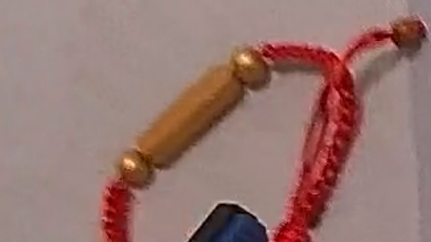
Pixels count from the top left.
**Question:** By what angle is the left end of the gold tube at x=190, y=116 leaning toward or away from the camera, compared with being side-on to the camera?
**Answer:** 7° away

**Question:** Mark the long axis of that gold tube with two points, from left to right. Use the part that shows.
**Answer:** x=145, y=161 and x=237, y=72

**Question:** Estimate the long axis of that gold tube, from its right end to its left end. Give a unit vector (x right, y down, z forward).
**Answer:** x=-0.73, y=0.67, z=0.10

